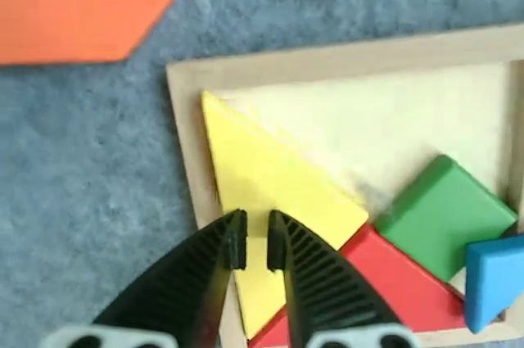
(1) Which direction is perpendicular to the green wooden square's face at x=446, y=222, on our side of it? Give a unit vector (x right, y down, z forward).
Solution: x=0.03, y=0.39, z=-0.92
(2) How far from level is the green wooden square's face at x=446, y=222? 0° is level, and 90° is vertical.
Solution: 2°
